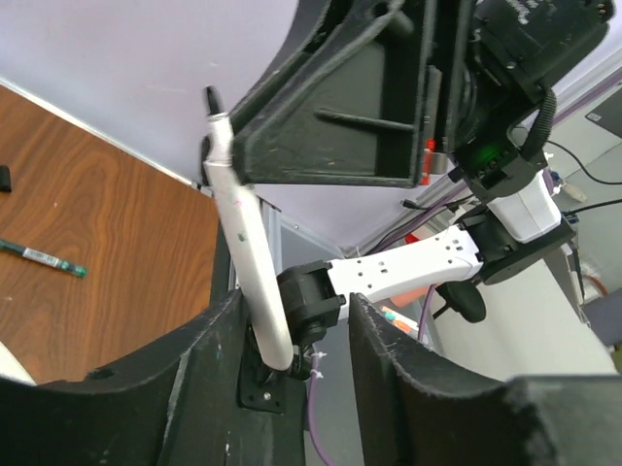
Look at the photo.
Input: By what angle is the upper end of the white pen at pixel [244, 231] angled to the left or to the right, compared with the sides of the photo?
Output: 16° to the left
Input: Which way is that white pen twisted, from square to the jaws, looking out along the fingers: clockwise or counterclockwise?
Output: counterclockwise
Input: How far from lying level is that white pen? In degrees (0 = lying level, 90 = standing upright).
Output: 37°
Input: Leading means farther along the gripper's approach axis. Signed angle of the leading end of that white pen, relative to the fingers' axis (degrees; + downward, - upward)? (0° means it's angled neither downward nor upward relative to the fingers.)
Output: -70
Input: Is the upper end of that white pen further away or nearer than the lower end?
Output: nearer
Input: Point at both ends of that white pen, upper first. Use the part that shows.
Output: [202, 88] and [285, 369]
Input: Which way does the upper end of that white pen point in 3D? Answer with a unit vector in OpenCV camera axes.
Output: x=-0.17, y=-0.87, z=-0.46
